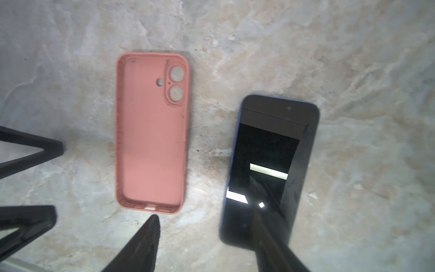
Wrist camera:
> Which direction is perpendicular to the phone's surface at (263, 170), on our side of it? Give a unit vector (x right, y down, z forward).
[-0.03, 0.13, -0.99]
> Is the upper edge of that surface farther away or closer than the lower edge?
Closer
